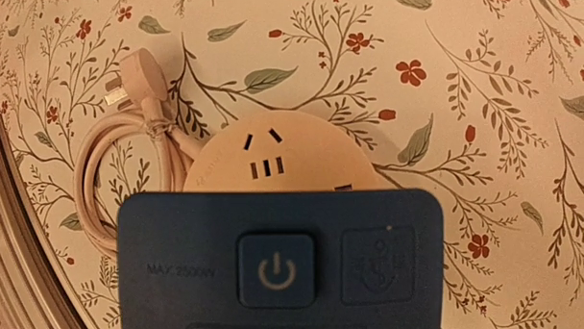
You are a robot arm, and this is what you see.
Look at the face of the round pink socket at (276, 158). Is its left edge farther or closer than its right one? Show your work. Normal (right, down, forward): x=-0.18, y=-0.10, z=-0.98
Result: Farther
